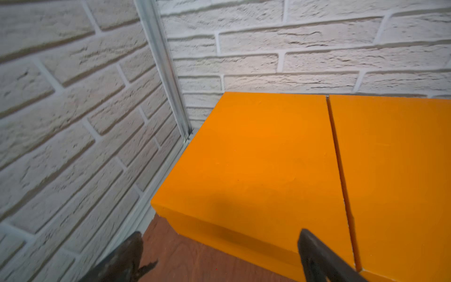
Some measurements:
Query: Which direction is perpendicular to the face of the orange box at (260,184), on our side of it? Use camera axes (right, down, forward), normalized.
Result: x=-0.16, y=-0.74, z=-0.66
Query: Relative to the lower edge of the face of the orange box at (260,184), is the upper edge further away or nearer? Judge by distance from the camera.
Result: Further away.
